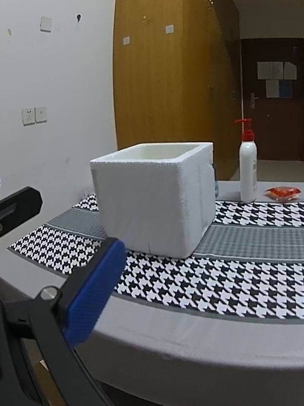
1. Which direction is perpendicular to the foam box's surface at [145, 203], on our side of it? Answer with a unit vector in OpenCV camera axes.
x=-0.48, y=0.37, z=-0.80
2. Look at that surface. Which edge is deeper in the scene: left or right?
left
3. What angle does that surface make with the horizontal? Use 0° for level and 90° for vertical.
90°
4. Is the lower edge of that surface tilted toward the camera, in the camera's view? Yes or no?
no
